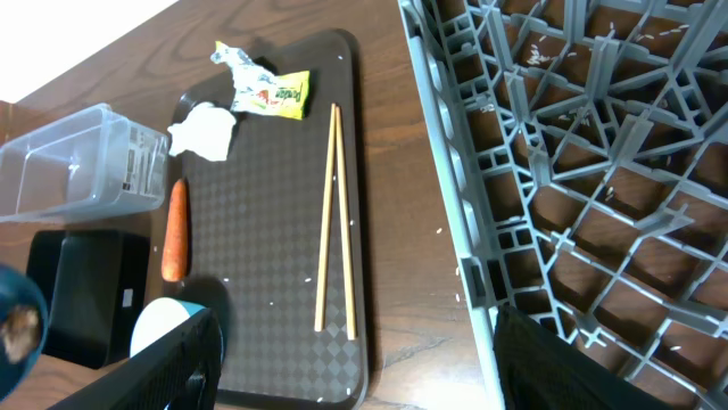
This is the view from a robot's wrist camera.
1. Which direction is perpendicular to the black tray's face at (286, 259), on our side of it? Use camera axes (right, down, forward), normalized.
[-0.47, -0.16, -0.87]
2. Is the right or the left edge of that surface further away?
The left edge.
